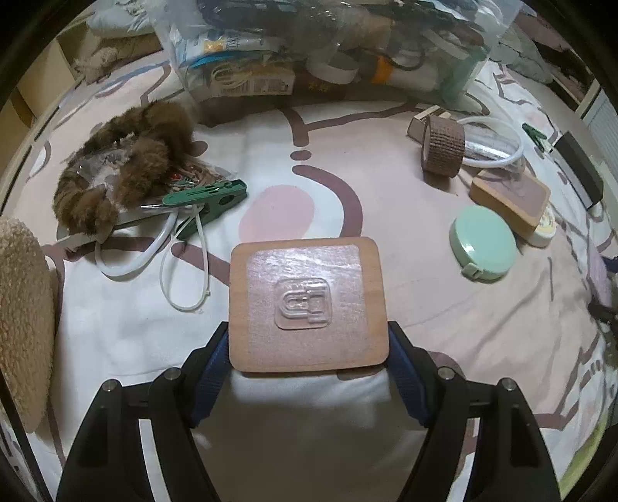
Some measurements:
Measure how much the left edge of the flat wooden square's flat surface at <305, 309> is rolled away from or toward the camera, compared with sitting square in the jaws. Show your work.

Normal (right, down, forward): [-0.01, -0.39, -0.92]
Line between the fingertips: [1.00, 0.01, 0.02]
Result: away by 2 deg

